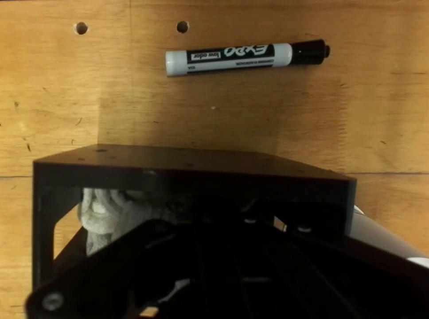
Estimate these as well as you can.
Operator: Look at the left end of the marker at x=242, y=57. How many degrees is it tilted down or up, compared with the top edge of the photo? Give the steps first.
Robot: Ends: left x=165, y=64; right x=329, y=50
Result: down by 5 degrees
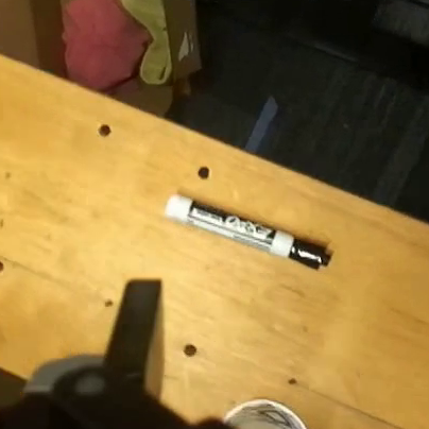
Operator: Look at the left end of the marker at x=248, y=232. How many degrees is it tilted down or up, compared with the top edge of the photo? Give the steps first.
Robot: Ends: left x=167, y=203; right x=330, y=260
Result: up by 19 degrees
